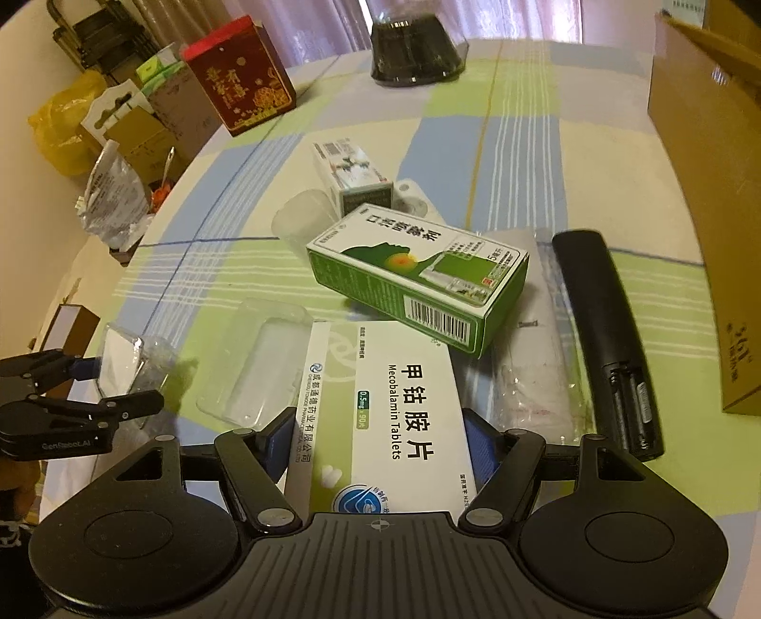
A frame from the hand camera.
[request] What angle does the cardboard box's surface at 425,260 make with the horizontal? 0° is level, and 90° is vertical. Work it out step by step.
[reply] Normal (right, down, forward): (-0.13, -0.68, -0.72)
Up: (-0.27, -0.49, -0.83)
Result: 15 degrees
